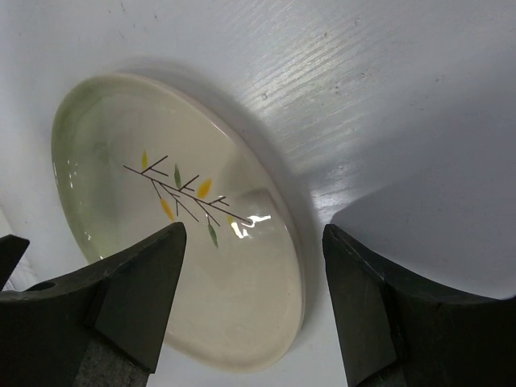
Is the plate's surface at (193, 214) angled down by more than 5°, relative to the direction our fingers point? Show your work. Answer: Normal (right, down, forward): x=-0.51, y=0.40, z=-0.76
Fingers: x=0.02, y=-0.77, z=0.64
Result: No.
